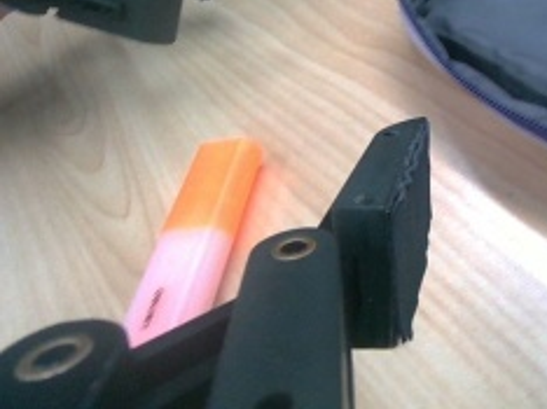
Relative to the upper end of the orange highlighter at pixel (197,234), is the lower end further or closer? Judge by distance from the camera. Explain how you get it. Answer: Ends: lower (155,348); upper (233,134)
Axis, upper to lower (right, down, forward): (-0.19, 0.85, -0.49)
Result: Closer
